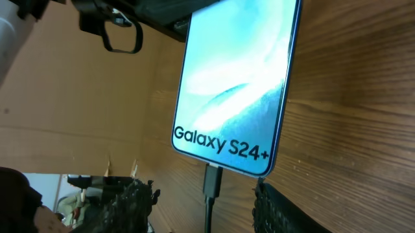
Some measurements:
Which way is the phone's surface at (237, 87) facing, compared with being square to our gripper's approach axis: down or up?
up
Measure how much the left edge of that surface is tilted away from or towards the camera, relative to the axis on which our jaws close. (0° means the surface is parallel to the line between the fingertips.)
33° away
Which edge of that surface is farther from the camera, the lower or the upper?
upper
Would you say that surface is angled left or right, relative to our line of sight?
left
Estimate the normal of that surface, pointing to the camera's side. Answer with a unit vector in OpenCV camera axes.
(-0.54, -0.08, -0.84)
